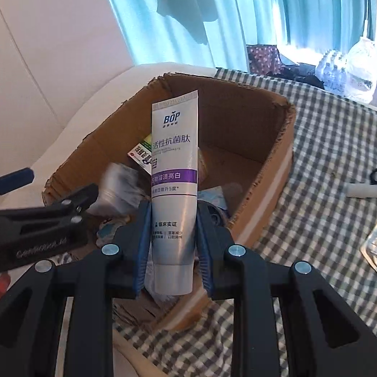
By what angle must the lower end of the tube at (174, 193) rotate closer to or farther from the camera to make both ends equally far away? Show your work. Ends: lower (173, 295); upper (175, 90)
Axis, upper to lower (right, down, forward): x=0.00, y=0.99, z=-0.14
Result: Turn it farther from the camera by 8 deg.
